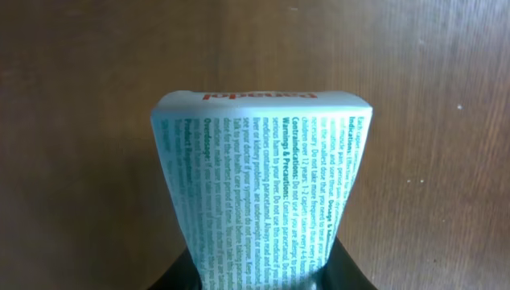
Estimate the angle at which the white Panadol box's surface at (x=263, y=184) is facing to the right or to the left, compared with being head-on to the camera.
Right by 3°.
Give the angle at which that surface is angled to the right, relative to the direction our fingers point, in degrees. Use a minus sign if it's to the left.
1
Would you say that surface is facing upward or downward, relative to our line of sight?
Down.
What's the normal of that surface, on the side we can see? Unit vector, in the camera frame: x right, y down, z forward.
x=0.02, y=0.29, z=-0.96
